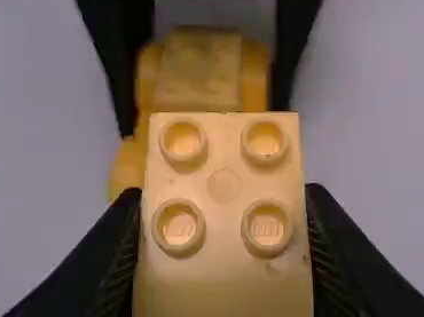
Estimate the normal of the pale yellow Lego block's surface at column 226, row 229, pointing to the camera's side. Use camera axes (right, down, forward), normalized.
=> (-0.04, -0.30, -0.95)
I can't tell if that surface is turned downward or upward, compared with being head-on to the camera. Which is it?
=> up
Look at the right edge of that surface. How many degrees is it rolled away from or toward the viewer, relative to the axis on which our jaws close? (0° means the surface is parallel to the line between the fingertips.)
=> 0 degrees
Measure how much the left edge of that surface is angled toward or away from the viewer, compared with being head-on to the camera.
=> away by 1 degree
